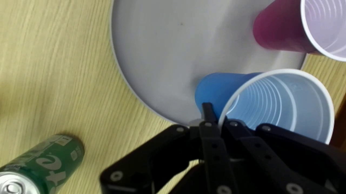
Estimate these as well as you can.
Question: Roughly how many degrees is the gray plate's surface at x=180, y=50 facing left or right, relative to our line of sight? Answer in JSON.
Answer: {"direction": "right", "degrees": 9}

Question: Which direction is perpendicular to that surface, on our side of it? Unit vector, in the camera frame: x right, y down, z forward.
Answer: [0.11, 0.13, -0.99]

